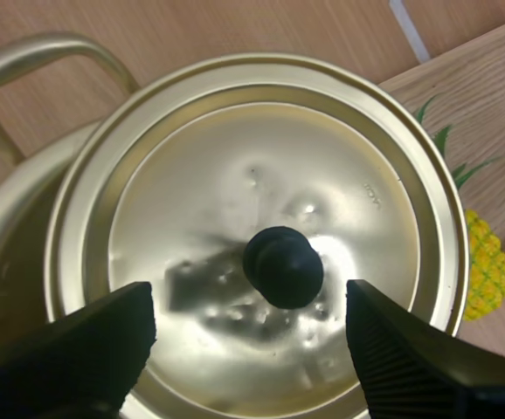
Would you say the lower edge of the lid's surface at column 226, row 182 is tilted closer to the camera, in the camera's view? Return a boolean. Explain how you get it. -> Normal (right, down, forward): [0.18, -0.08, -0.98]
Result: true
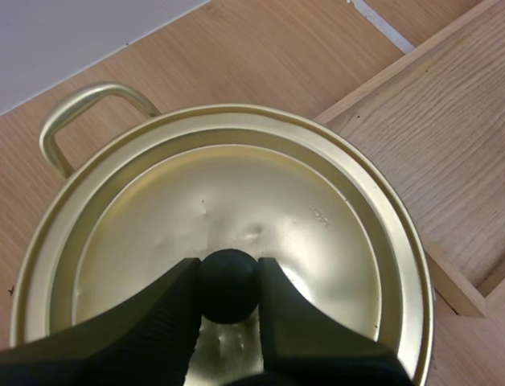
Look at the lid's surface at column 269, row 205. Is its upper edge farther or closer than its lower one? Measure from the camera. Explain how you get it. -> Normal (right, down, forward): [0.04, -0.29, -0.96]
Result: farther
